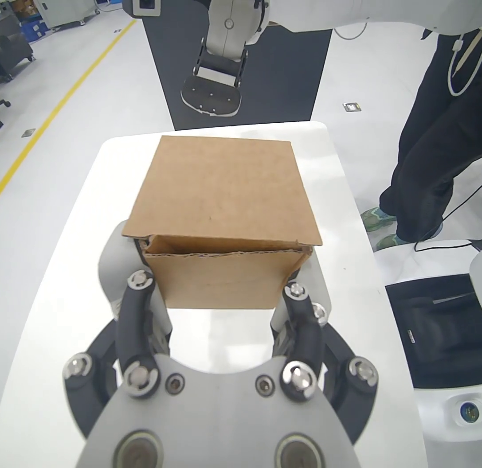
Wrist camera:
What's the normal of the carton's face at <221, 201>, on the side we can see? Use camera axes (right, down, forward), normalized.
x=0.10, y=-0.60, z=-0.80

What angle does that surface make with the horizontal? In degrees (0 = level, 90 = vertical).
10 degrees

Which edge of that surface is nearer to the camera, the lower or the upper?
Lower

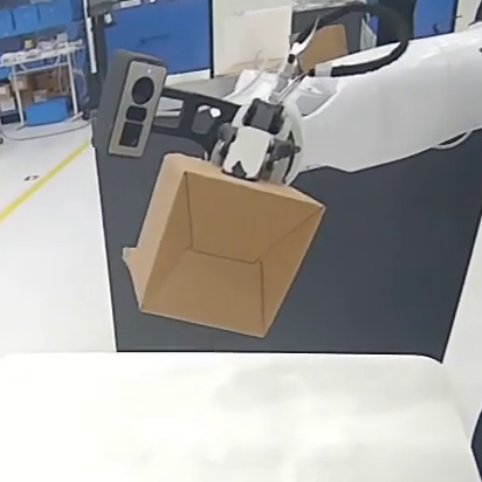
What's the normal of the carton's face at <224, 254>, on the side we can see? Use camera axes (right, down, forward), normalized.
x=0.30, y=0.29, z=-0.91

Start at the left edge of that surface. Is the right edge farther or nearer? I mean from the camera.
Farther

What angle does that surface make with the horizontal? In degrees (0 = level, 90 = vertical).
89 degrees

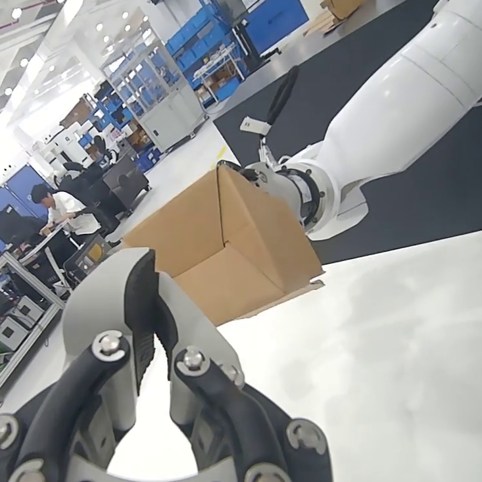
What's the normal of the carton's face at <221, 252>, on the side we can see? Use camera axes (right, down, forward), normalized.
x=-0.27, y=-0.09, z=-0.96

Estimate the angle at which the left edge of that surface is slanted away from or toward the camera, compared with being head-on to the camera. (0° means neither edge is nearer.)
19 degrees away

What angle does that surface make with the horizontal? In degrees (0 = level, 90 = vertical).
48 degrees

